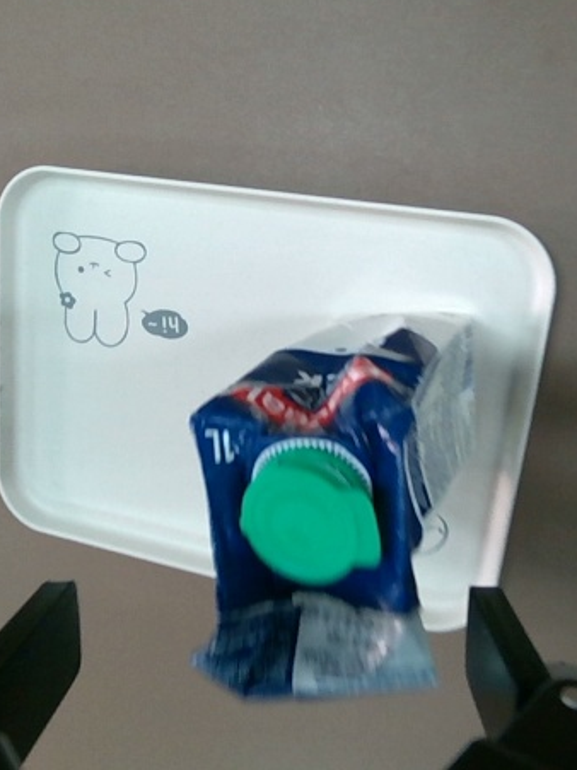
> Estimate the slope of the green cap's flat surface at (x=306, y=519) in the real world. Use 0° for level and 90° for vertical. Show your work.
Normal (right, down, forward): x=-0.32, y=0.22, z=-0.92
Up: x=-0.31, y=0.22, z=-0.93
Result: 1°
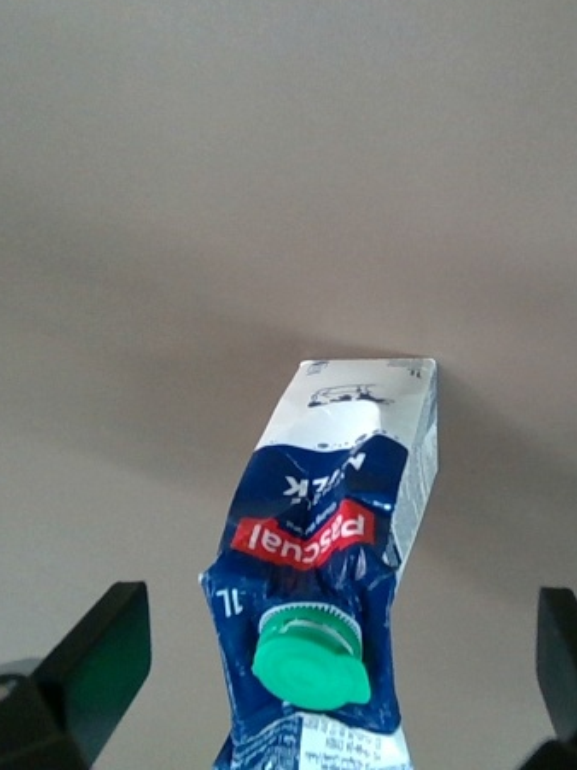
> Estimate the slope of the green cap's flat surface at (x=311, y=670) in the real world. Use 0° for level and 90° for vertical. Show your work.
Normal (right, down, forward): x=-0.30, y=0.45, z=-0.84
Up: x=-0.24, y=0.39, z=-0.89
Result: 6°
